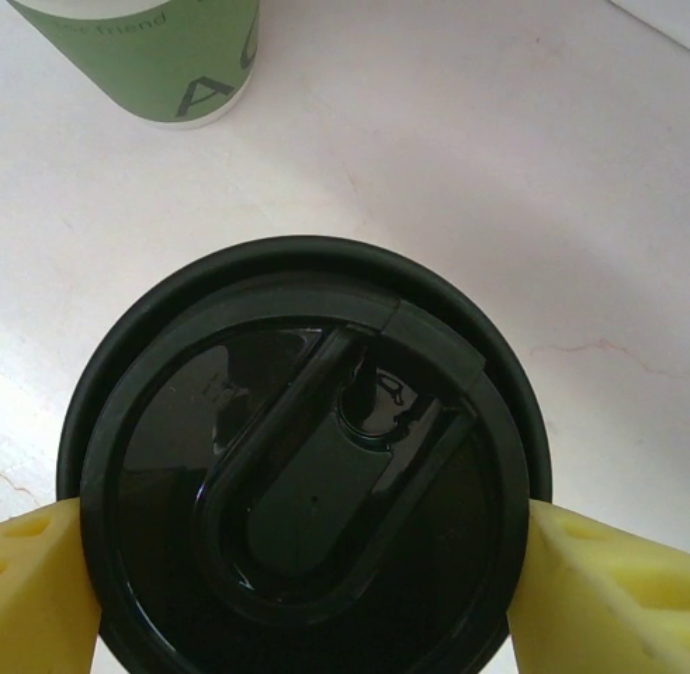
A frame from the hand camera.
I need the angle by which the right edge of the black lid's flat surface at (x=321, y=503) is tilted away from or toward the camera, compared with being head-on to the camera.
2 degrees away from the camera

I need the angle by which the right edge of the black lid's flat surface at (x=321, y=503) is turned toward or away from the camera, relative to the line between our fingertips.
0 degrees

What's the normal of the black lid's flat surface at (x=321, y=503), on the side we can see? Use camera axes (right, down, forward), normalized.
(0.07, 0.02, -1.00)

